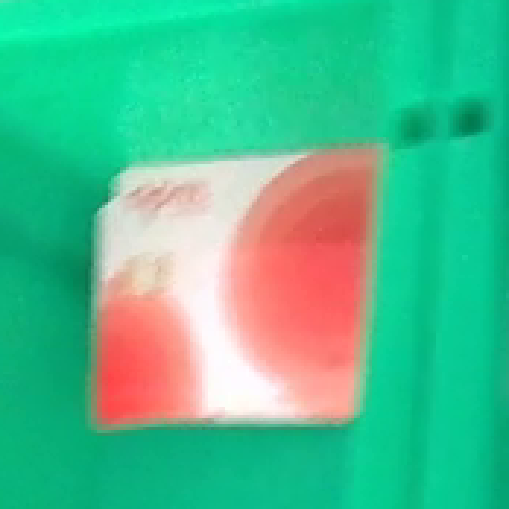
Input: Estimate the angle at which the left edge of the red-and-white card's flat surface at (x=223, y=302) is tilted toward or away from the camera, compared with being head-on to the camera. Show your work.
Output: Normal (right, down, forward): [-0.45, -0.26, -0.85]
Result: 29 deg away
